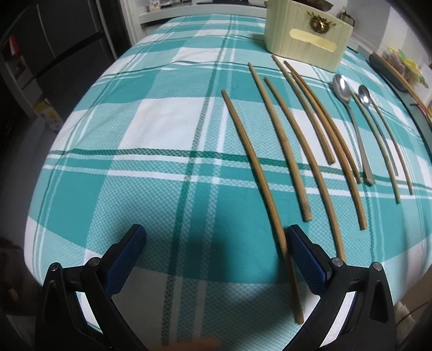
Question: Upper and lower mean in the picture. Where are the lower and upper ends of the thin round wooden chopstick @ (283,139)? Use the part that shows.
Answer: (307,221) and (247,63)

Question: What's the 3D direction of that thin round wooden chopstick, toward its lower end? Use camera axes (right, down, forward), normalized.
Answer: [0.08, 0.89, -0.45]

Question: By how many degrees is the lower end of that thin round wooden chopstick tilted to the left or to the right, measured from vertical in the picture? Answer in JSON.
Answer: {"direction": "right", "degrees": 21}

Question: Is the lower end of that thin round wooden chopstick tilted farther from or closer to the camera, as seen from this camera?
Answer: Closer

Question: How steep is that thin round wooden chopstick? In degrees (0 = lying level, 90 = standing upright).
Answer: 0 deg

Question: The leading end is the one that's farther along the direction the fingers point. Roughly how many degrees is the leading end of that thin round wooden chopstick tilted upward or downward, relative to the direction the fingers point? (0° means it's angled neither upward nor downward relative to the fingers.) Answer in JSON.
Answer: {"direction": "up", "degrees": 49}

